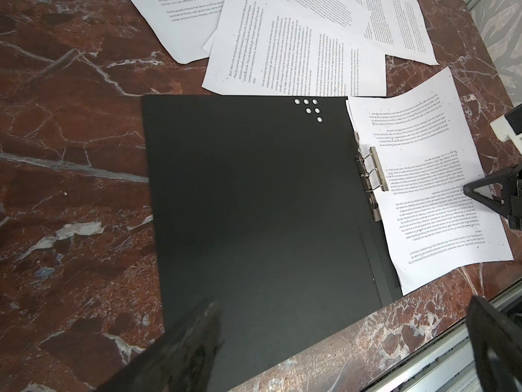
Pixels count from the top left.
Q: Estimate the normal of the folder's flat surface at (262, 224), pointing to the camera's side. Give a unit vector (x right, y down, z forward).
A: x=0.14, y=-0.25, z=-0.96
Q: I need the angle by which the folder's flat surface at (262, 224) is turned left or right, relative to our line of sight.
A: 8 deg right
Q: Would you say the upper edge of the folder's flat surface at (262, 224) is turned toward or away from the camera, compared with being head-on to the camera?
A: away
